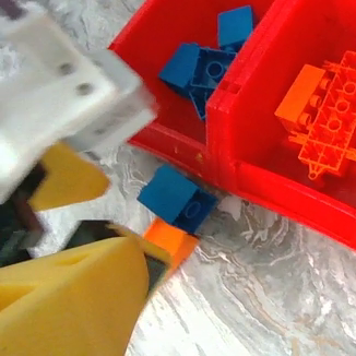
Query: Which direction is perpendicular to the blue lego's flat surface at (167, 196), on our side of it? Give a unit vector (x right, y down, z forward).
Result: x=-0.51, y=-0.36, z=-0.78
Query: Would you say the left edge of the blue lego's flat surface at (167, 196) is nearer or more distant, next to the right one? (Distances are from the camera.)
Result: More distant
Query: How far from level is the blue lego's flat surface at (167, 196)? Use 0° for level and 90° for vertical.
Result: 2°
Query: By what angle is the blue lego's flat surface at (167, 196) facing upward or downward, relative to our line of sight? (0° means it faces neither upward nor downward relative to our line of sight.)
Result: Up by 23°
